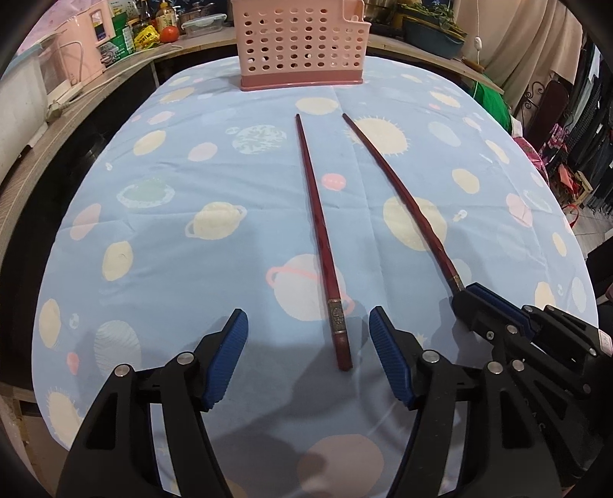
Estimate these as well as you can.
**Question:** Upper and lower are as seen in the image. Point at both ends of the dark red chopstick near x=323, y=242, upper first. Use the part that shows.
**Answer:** x=297, y=114 and x=345, y=371

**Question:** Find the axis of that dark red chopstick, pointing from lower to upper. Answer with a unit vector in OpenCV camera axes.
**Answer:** [-0.12, -0.87, 0.48]

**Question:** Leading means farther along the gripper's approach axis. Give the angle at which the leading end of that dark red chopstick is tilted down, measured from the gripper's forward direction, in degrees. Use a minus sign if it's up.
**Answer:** -45

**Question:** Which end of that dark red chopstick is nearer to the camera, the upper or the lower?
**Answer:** The lower end

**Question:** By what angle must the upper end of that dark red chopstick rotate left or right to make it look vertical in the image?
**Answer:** Turn it right by 11 degrees

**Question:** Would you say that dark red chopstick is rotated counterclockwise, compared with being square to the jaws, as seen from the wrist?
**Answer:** Yes

